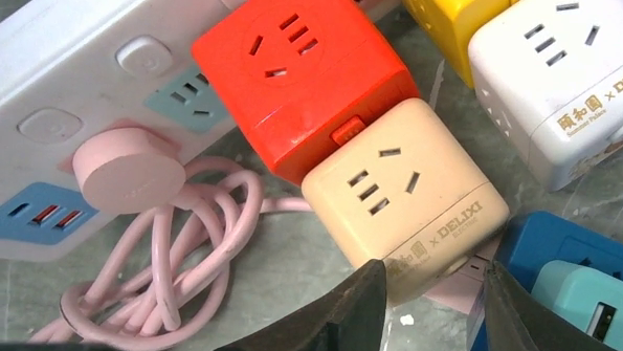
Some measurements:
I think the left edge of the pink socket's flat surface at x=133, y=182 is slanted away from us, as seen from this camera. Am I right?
no
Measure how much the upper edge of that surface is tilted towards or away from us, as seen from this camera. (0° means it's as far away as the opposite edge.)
48° towards
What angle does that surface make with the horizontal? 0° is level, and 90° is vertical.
69°
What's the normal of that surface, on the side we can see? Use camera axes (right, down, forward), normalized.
[0.38, 0.72, -0.58]
